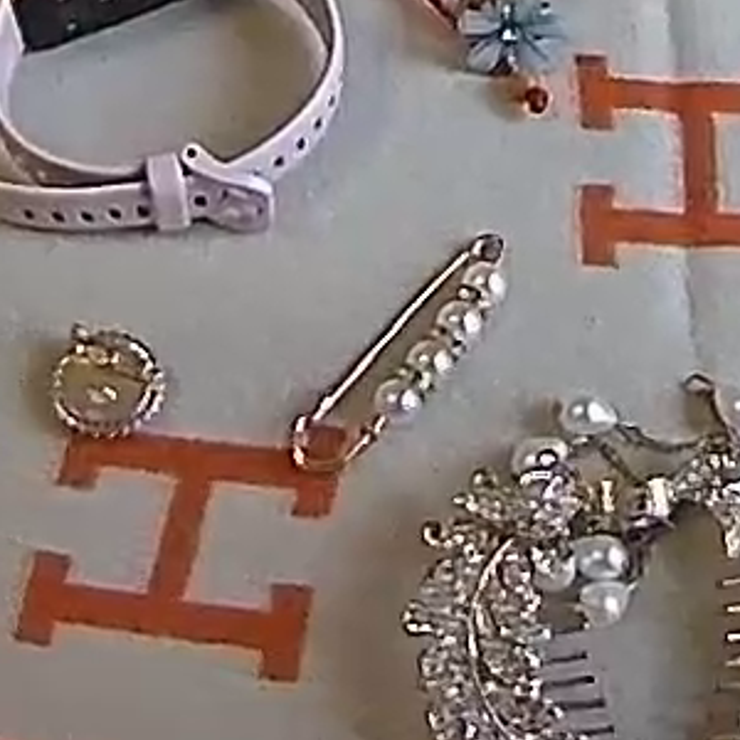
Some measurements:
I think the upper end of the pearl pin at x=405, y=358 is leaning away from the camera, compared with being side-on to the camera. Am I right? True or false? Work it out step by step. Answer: Ends: upper x=504, y=242; lower x=304, y=473
Axis, lower to upper (right, down, forward): (0.63, -0.74, 0.23)
Result: true
